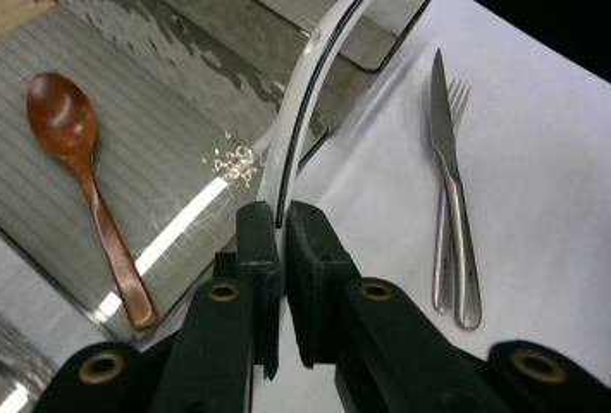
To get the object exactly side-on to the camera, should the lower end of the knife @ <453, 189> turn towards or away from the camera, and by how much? Turn it 21° away from the camera
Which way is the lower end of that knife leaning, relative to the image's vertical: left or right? Right
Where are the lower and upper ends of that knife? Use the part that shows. <475, 329> and <430, 52>
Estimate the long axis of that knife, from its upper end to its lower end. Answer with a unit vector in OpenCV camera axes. [0.03, 0.95, -0.31]
